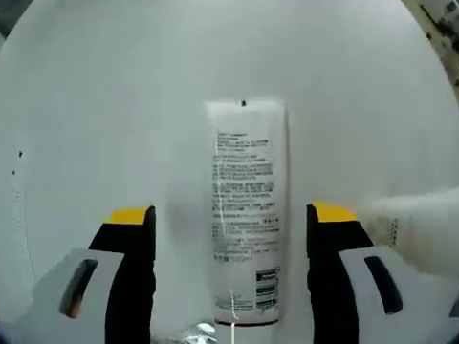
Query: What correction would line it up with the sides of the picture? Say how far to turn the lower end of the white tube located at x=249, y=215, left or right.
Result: 0 degrees.
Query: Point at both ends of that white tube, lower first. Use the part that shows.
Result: x=245, y=326 and x=247, y=100
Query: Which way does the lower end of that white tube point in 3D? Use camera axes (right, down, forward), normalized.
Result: [0.00, 0.99, -0.12]
